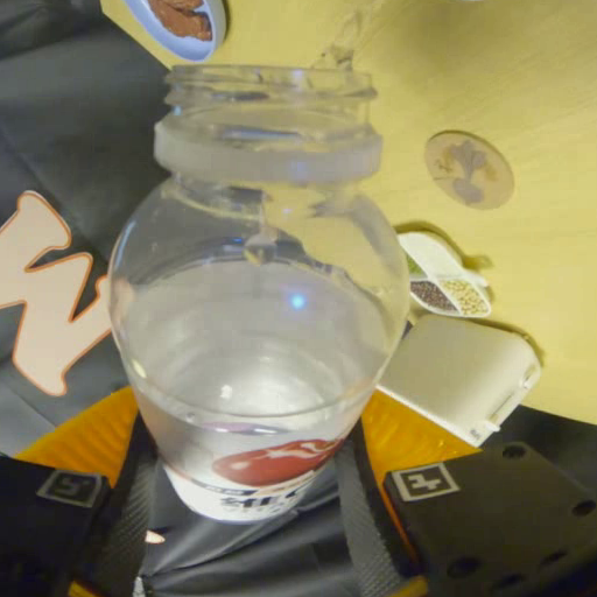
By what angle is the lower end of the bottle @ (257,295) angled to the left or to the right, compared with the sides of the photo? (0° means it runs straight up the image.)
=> To the left by 3 degrees
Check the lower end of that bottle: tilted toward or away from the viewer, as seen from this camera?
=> Away from the viewer
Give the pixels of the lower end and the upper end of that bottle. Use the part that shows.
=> (244,522) and (267,65)
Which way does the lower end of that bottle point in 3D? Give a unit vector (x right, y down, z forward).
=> x=-0.07, y=0.94, z=0.33
